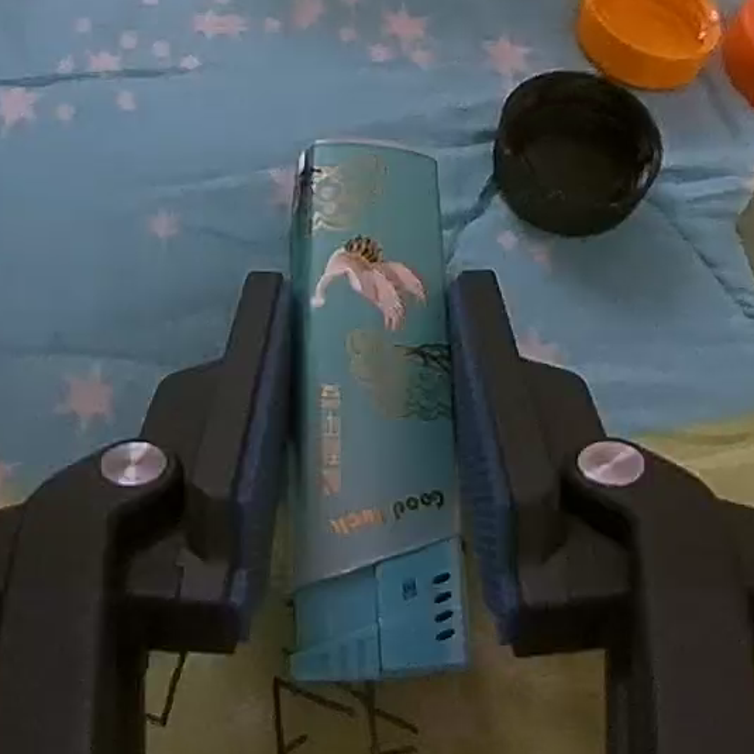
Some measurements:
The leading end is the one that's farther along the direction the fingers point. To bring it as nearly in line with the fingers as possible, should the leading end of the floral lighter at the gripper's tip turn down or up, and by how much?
Turn it 41 degrees down
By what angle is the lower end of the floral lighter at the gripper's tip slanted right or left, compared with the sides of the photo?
3 degrees right
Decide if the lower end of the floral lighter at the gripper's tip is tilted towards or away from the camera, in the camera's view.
Towards the camera
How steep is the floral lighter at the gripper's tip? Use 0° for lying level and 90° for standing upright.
8 degrees
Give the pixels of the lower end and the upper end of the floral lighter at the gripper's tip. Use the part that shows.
column 391, row 680 and column 360, row 141
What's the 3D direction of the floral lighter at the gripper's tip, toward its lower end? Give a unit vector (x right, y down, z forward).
x=0.05, y=0.97, z=-0.24
